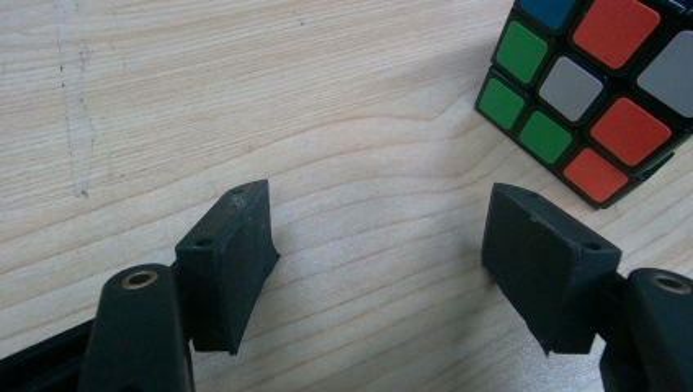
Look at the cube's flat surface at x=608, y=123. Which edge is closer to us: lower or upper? Upper
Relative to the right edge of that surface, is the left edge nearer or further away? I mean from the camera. Further away
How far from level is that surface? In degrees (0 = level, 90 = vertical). 86 degrees
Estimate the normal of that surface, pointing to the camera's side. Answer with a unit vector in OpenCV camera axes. [-0.78, 0.49, -0.39]
